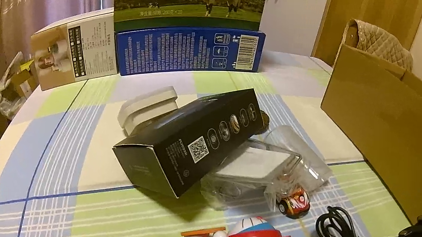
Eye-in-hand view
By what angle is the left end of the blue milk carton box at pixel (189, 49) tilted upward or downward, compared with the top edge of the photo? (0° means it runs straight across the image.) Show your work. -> Ends: left (116, 56); right (263, 53)
Result: downward by 1°
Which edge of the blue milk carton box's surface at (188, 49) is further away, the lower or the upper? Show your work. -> Normal (right, down, forward): [0.16, 0.54, -0.83]
Result: the lower edge
